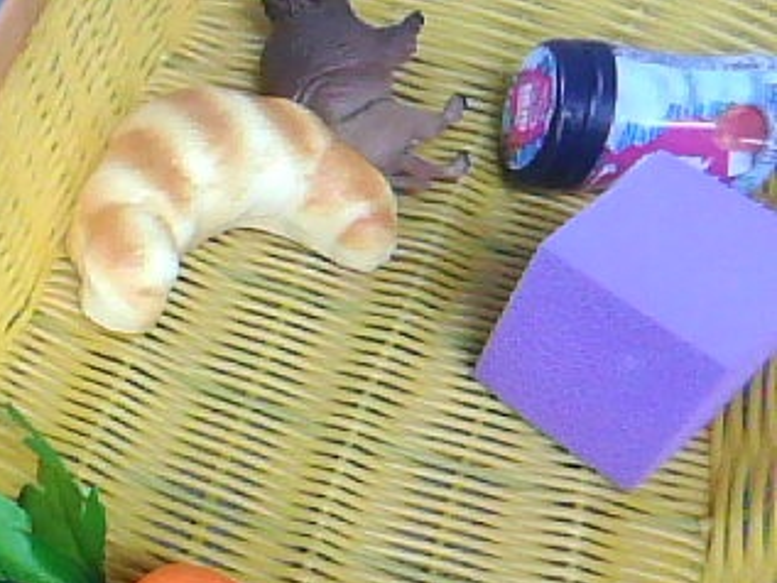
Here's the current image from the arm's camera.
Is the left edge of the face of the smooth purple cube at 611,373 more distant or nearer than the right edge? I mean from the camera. more distant
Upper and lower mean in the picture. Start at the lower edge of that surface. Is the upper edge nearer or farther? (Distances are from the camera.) nearer
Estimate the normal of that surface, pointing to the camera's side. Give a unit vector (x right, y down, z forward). x=-0.57, y=0.45, z=-0.69
